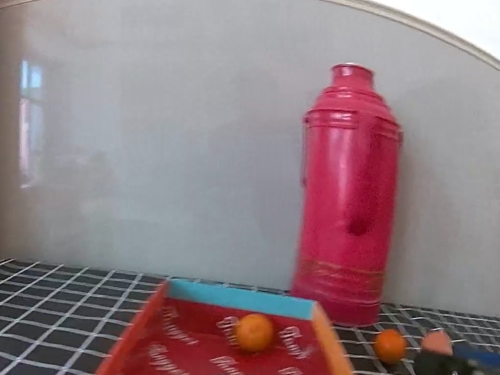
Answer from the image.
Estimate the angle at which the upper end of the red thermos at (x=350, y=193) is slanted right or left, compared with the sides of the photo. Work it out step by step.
Ends: upper (x=351, y=63); lower (x=329, y=321)
Result: right by 5 degrees
